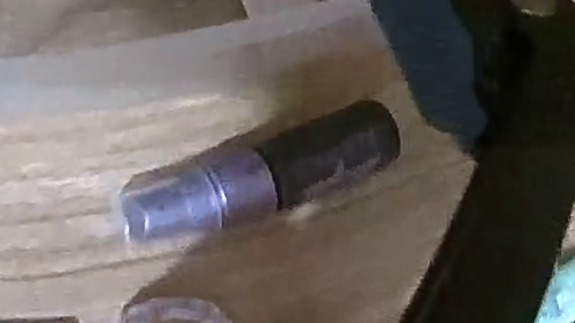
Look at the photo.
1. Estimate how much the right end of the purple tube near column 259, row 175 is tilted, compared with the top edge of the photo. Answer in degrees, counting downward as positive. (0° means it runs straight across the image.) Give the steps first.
Ends: right column 395, row 120; left column 118, row 216
Result: -19
